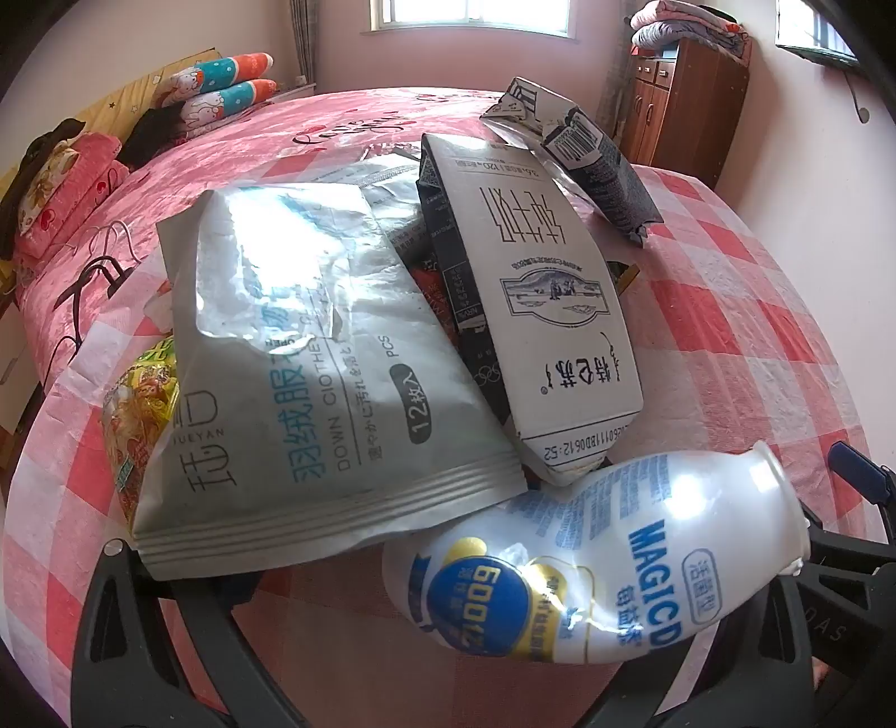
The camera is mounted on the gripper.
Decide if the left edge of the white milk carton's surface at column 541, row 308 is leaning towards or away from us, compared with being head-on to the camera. towards us
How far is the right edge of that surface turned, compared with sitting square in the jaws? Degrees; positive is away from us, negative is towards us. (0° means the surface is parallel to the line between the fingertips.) 12
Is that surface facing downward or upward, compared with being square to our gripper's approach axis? upward
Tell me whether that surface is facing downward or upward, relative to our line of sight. upward
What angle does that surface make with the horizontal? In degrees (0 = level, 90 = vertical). 21 degrees
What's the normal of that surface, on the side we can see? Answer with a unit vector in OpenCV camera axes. x=0.23, y=-0.34, z=-0.91
